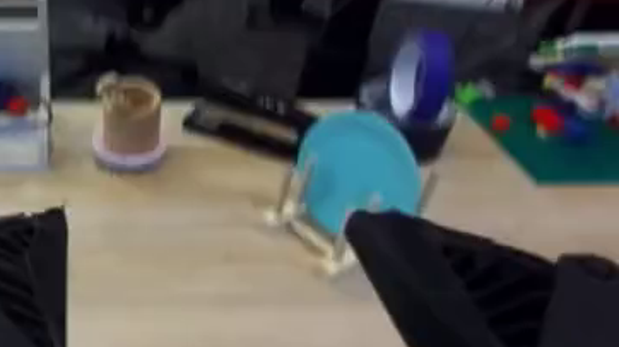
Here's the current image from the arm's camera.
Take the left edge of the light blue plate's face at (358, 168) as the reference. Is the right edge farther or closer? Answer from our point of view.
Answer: Closer.
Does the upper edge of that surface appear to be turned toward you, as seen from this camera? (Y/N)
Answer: Y
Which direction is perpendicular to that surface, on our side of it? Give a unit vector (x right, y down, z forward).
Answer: (-0.57, 0.24, -0.78)
